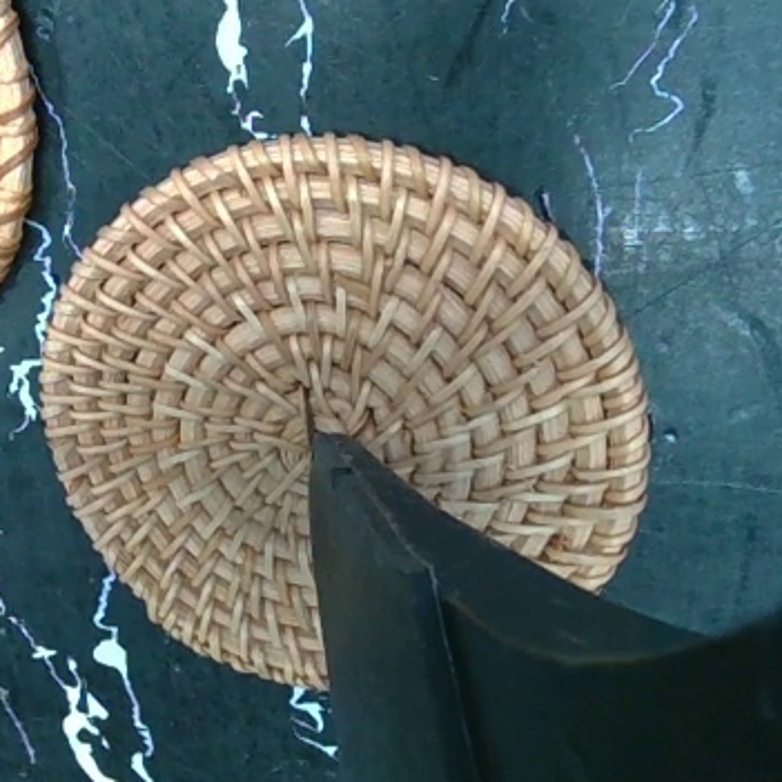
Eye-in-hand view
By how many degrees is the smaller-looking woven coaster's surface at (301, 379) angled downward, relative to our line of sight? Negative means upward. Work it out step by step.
Normal (right, down, forward): (-0.10, 0.44, -0.89)
Result: 26
